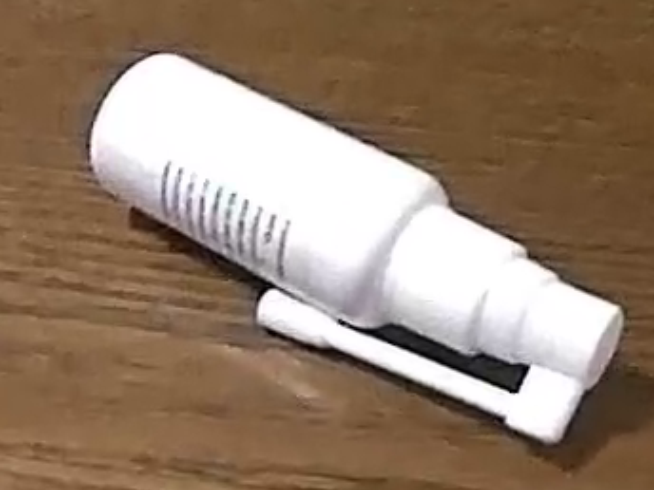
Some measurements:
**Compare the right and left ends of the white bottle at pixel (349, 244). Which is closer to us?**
right

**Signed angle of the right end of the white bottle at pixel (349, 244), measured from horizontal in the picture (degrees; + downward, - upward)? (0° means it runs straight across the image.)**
31

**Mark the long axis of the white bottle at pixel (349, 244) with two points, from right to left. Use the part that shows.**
(592, 389) and (109, 93)

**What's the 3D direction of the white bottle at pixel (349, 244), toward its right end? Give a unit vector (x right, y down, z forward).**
[0.81, 0.51, -0.29]

